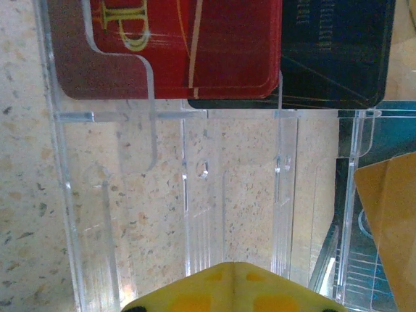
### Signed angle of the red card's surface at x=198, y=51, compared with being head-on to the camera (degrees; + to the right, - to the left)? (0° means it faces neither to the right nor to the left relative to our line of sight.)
-8

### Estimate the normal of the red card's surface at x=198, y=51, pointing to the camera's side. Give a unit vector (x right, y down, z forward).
(-0.12, 0.20, -0.97)

